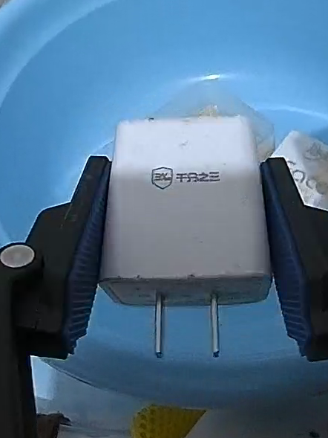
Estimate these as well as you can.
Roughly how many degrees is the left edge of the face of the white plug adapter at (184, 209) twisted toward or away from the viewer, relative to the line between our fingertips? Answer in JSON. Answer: {"direction": "away", "degrees": 3}
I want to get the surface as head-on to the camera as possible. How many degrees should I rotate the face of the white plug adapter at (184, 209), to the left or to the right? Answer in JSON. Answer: {"turn": "right", "degrees": 2}
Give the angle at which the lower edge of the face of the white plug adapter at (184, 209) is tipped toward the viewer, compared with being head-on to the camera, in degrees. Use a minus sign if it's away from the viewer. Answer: 21
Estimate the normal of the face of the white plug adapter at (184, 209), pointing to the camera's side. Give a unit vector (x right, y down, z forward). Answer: (-0.08, -0.34, -0.94)
